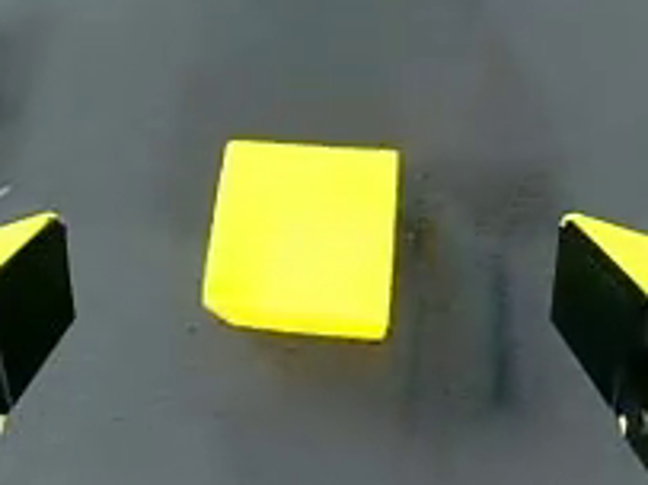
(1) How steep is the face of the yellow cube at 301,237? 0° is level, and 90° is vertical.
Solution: 2°
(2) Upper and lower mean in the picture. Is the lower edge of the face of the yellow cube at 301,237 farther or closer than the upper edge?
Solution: closer
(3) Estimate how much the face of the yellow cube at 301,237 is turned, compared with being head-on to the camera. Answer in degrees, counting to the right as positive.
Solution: -5
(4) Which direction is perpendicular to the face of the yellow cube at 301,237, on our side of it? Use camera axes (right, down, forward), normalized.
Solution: (-0.06, -0.19, -0.98)
